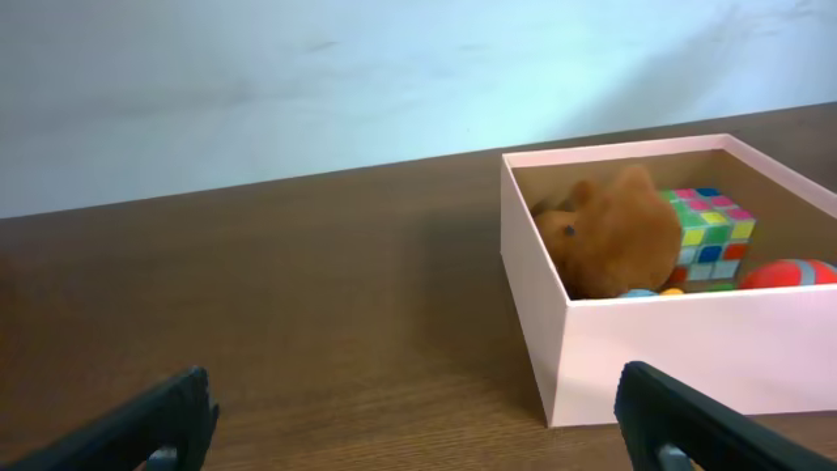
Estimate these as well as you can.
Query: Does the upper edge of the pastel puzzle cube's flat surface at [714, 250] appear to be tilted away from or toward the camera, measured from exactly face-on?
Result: toward the camera
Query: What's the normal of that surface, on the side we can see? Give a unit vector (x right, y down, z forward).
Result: [0.04, 0.56, -0.83]
